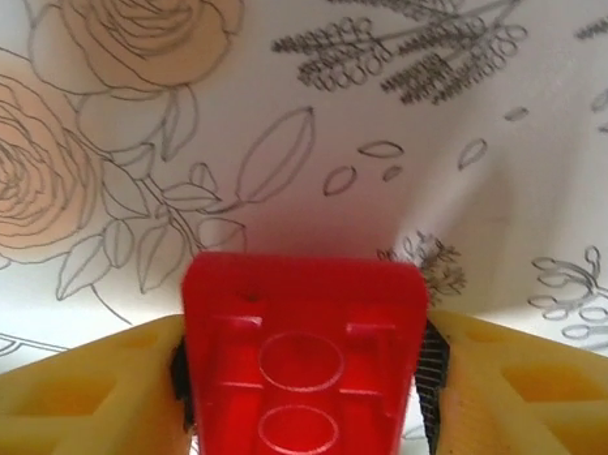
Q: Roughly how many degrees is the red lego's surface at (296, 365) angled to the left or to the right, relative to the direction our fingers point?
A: 2° to the left
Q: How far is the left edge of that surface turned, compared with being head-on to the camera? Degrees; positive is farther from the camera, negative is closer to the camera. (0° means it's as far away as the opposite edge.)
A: 4
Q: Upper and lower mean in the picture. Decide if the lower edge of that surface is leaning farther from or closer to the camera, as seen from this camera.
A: Farther from the camera
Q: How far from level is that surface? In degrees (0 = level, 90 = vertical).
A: 7°
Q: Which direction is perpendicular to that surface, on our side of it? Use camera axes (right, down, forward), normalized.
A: (-0.03, 0.50, -0.86)
